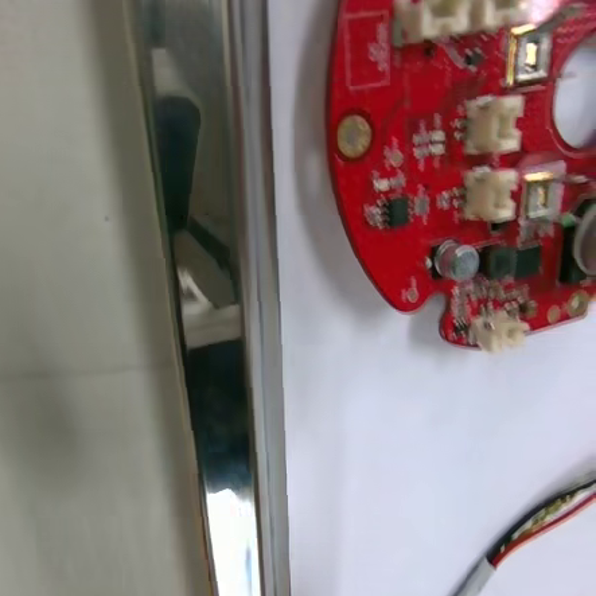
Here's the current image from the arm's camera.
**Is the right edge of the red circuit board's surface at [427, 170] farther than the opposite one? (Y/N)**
Y

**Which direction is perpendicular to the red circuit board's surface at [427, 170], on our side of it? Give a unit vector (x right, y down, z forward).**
[0.23, 0.18, -0.96]

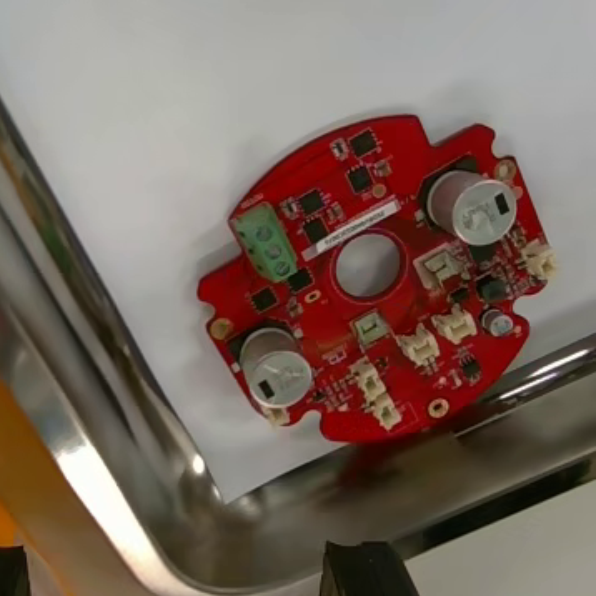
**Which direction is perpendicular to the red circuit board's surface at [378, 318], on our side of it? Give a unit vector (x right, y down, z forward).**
[0.25, 0.35, -0.90]

